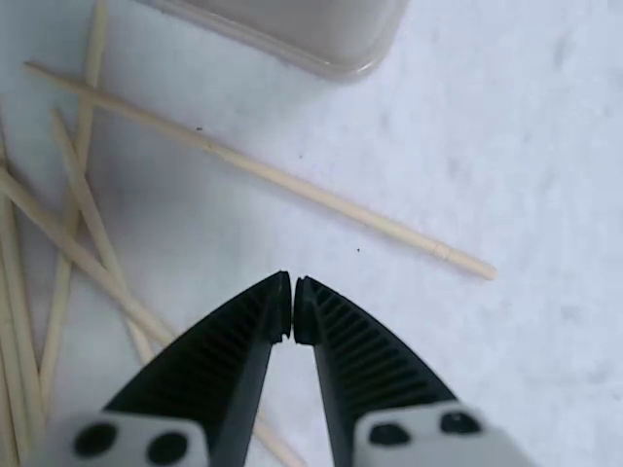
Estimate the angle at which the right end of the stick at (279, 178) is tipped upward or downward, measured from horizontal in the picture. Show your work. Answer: Ends: right (496, 275); left (24, 64)
Result: Down by 24 degrees
